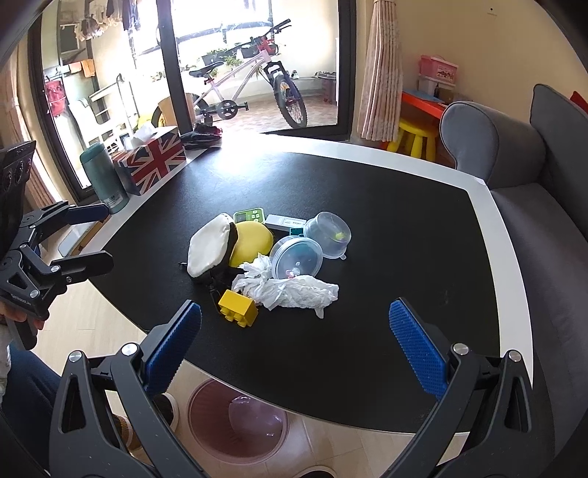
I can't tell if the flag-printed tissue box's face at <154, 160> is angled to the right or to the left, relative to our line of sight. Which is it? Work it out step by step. Normal (right, down, forward): x=0.91, y=0.28, z=-0.30
Result: right
